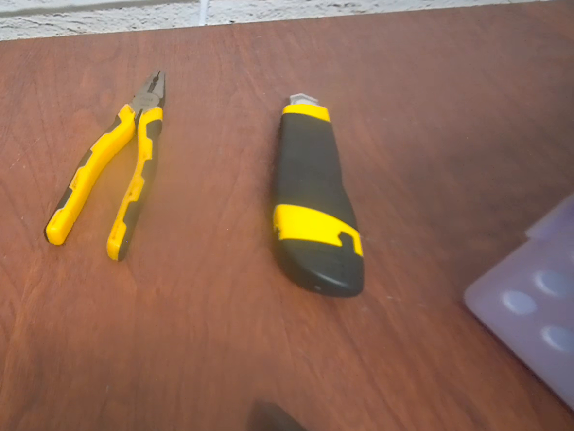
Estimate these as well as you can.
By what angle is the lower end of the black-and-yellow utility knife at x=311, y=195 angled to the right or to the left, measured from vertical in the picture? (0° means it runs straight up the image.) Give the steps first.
Ends: lower x=320, y=297; upper x=301, y=92
Result: Right by 5 deg.
